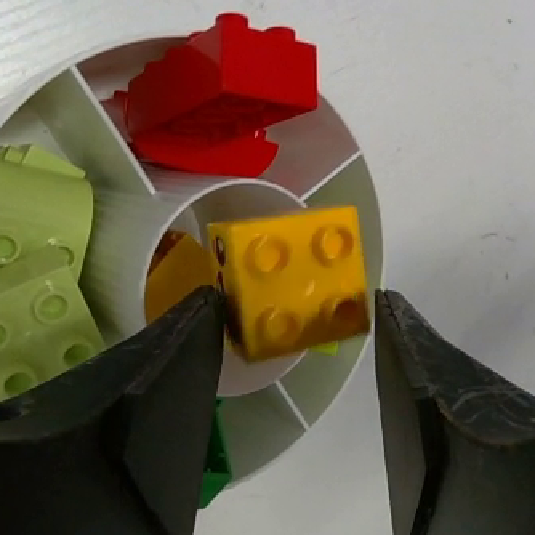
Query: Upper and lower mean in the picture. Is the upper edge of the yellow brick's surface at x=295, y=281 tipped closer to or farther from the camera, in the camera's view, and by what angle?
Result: 6 deg closer to the camera.
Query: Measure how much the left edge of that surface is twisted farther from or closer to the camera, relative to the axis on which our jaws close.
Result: 20 deg closer to the camera.
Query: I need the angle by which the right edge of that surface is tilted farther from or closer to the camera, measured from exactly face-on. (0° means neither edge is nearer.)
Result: 17 deg farther from the camera.
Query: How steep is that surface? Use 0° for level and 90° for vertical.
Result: 17 deg.
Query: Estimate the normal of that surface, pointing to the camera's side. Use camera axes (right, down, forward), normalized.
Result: x=0.25, y=0.07, z=-0.97
